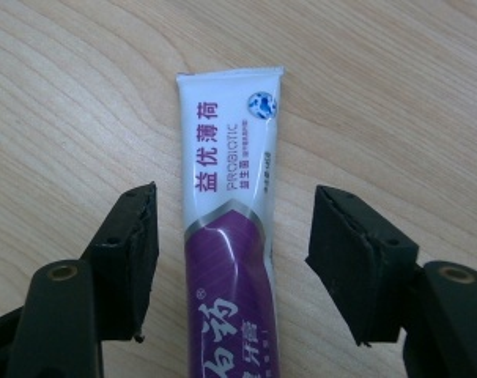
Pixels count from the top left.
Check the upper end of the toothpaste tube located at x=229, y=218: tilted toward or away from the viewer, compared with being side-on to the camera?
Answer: away from the viewer
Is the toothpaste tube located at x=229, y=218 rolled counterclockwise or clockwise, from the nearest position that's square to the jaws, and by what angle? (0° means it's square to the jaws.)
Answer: 0 degrees
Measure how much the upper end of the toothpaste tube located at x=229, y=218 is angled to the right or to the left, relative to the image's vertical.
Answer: 2 degrees to the left
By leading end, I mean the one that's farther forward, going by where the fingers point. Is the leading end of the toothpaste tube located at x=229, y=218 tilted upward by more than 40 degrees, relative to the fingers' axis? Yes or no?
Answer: yes
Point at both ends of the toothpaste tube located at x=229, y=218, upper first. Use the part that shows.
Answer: x=224, y=69 and x=233, y=377
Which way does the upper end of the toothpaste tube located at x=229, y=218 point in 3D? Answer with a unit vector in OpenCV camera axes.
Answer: (-0.04, -0.94, 0.34)
